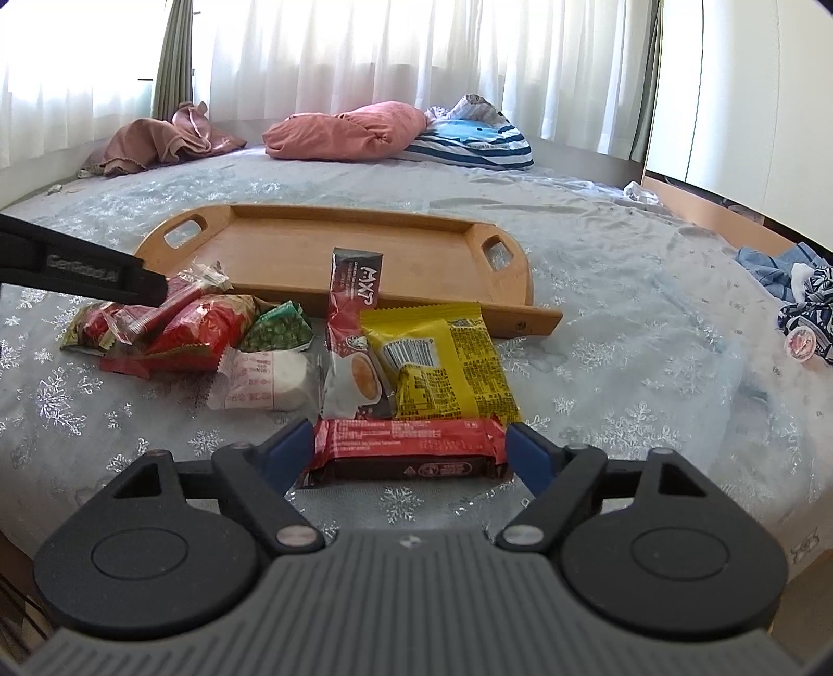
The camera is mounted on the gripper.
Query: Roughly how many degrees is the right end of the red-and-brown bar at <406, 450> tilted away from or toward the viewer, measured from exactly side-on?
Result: away from the viewer by 5 deg
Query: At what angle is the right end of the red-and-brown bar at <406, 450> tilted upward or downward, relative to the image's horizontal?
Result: upward by 2 deg
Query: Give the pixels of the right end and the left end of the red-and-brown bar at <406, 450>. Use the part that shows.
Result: <506, 444> and <306, 450>
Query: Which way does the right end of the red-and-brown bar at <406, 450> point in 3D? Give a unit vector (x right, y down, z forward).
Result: [0.99, 0.00, 0.12]
